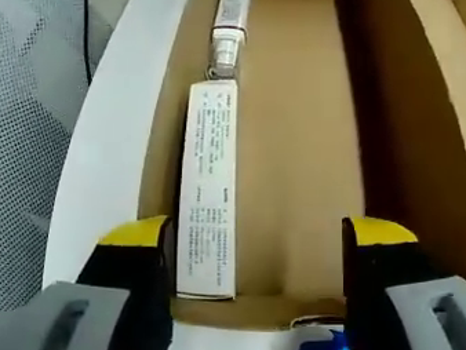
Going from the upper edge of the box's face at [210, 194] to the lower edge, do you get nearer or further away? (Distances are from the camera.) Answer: Nearer.
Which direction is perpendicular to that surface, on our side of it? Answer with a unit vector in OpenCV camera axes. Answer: [-0.06, -0.27, -0.96]
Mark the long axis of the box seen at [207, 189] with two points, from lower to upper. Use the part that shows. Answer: [203, 298] and [216, 79]
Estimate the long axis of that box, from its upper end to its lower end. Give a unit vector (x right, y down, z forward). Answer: [-0.03, 0.96, -0.27]
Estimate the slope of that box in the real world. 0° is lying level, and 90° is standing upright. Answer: 1 degree.
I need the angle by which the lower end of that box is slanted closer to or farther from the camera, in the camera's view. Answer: 15 degrees closer.
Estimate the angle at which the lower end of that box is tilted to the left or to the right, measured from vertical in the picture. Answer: 3 degrees left.
